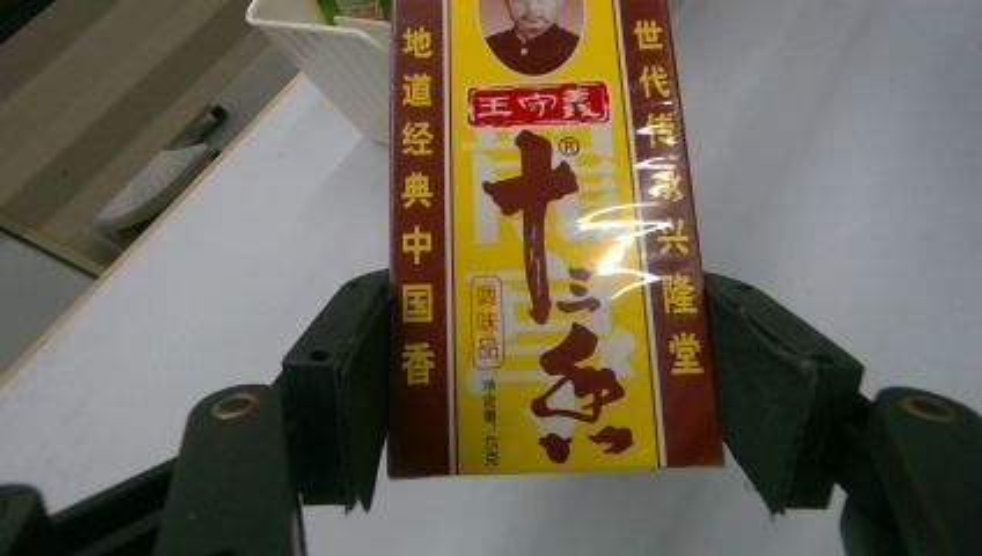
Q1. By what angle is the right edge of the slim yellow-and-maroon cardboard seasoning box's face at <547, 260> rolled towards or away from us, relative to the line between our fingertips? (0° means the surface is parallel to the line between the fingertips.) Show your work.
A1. Normal (right, down, forward): x=-0.01, y=-0.20, z=-0.98
Line between the fingertips: x=1.00, y=0.00, z=0.00
Result: Towards by 1 degree

